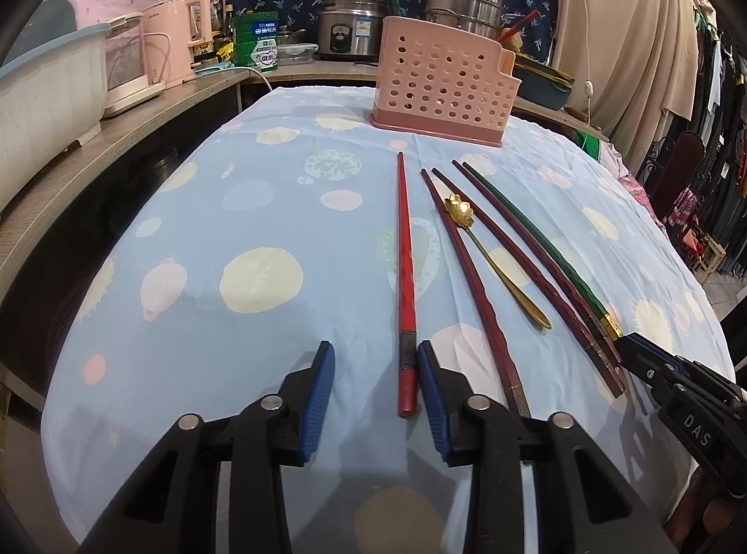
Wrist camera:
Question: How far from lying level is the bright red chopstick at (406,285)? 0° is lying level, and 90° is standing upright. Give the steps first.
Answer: Ends: upper (400,151); lower (407,418)
Axis, lower to upper (right, down, forward): (0.05, -0.74, 0.67)
Up: (0.10, -0.65, -0.76)
Result: 1°

